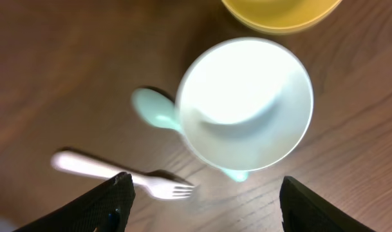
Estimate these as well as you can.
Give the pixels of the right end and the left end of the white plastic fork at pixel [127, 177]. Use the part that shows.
[191, 195] and [53, 155]
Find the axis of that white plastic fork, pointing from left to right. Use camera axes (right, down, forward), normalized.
x=0.95, y=0.31, z=0.06
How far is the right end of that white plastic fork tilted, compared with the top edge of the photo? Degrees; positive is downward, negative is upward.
16
